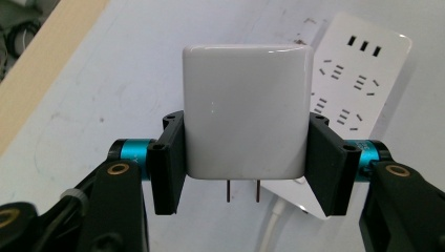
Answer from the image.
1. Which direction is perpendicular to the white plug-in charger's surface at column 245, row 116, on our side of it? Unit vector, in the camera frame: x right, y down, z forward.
x=-0.02, y=0.21, z=-0.98
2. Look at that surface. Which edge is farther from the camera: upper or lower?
lower
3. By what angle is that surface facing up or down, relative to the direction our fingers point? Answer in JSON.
{"direction": "up", "degrees": 6}
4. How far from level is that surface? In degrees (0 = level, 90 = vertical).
24 deg
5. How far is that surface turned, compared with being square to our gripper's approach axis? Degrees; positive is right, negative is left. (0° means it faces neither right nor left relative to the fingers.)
-1
